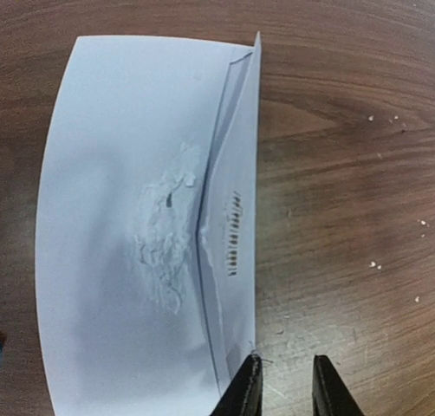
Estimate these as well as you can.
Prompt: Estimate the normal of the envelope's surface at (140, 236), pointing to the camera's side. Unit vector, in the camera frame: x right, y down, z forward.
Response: x=0.09, y=-0.14, z=-0.99

